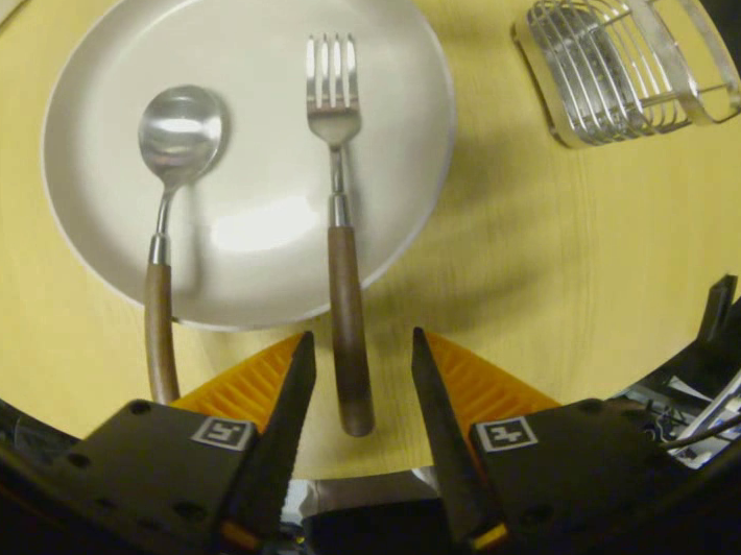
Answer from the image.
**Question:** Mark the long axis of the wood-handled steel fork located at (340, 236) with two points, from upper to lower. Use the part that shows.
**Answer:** (332, 34) and (361, 435)

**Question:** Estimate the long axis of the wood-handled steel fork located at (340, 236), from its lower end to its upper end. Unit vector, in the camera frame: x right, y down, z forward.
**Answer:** x=-0.08, y=-1.00, z=0.06

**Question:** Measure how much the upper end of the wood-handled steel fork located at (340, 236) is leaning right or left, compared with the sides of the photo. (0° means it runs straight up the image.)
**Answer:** 4 deg left

